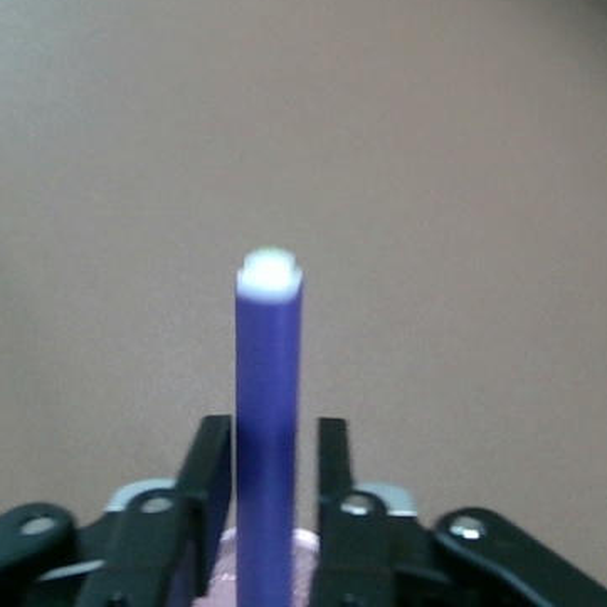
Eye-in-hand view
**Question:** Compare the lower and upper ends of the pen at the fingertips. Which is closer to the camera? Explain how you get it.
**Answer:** Ends: upper [270, 247]; lower [262, 606]
Axis, lower to upper (right, down, forward): (0.03, -0.94, -0.34)
Result: upper

